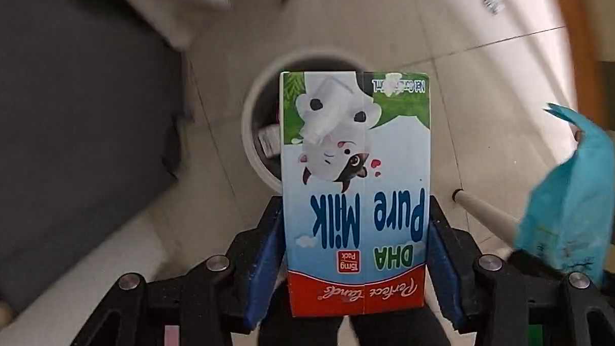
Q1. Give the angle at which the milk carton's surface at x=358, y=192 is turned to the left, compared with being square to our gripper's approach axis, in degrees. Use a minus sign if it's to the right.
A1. -4

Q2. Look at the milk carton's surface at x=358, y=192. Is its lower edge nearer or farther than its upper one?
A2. farther

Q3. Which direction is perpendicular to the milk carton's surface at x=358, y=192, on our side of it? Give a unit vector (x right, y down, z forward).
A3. x=-0.05, y=0.12, z=-0.99

